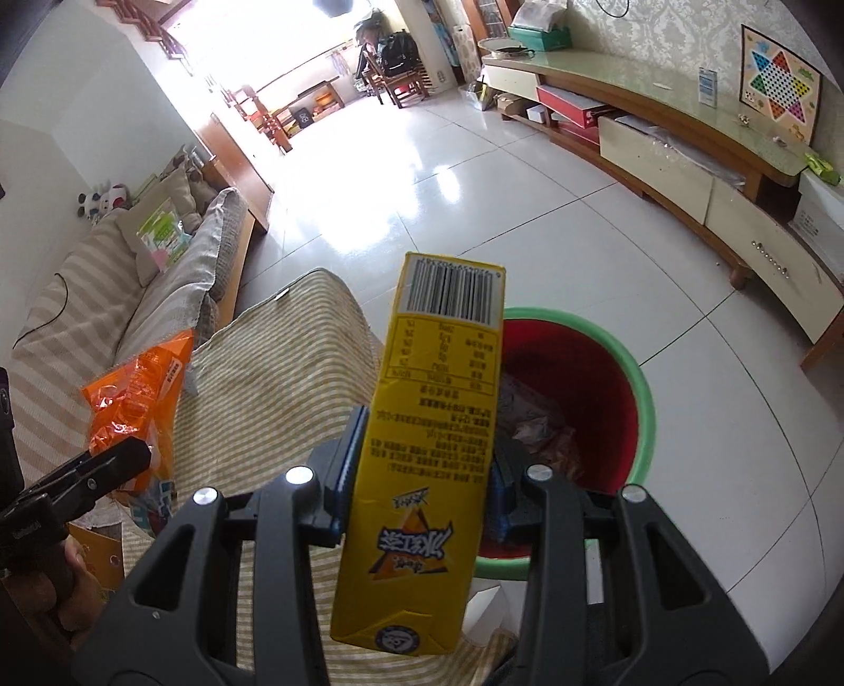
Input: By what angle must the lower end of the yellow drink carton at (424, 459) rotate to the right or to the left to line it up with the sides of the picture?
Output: Turn it 8 deg to the right
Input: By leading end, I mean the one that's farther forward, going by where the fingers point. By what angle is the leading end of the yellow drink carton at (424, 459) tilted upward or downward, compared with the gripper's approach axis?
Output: 52 deg upward
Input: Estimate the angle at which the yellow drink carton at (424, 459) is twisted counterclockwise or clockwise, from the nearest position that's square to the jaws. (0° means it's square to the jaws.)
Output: 10 deg clockwise
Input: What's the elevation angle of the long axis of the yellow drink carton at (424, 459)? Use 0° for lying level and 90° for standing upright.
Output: 9 deg
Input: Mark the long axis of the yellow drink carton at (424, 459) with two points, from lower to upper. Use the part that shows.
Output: (392, 653) and (450, 258)
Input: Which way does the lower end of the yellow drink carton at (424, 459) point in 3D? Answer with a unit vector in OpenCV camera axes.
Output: (-0.14, 0.93, -0.35)
